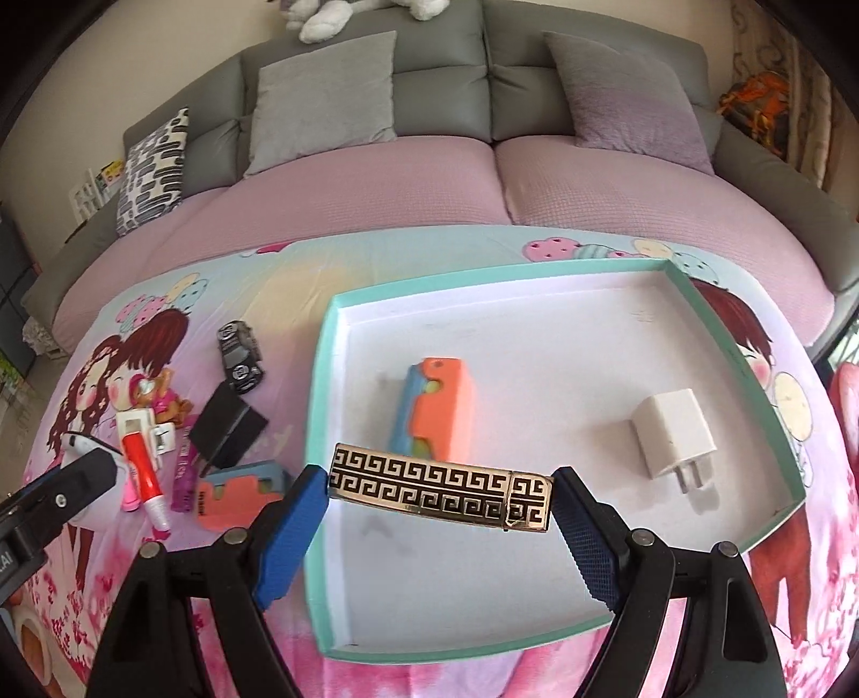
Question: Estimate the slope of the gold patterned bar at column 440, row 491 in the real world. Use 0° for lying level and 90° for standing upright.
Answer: 4 degrees.

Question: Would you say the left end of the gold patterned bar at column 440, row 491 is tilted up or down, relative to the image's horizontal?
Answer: Up.

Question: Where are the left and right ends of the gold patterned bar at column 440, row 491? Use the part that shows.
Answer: column 330, row 467 and column 551, row 507

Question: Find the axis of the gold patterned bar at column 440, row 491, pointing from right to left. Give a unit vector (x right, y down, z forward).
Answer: x=-0.97, y=-0.13, z=0.18

